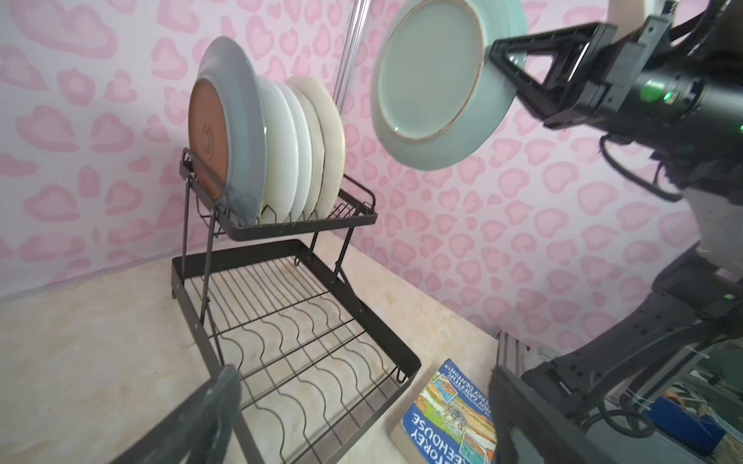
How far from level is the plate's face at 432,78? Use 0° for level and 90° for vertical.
89 degrees.
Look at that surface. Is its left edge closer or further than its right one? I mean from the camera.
Further.
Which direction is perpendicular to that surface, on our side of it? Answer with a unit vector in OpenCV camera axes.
[-0.68, 0.12, -0.73]
